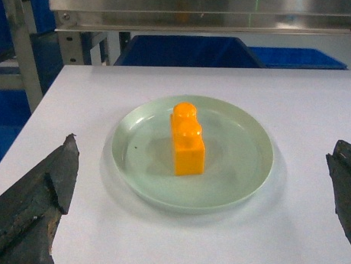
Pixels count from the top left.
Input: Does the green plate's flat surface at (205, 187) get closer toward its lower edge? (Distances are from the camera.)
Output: yes
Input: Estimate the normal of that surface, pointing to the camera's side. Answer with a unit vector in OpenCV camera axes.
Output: x=0.02, y=-0.73, z=-0.68
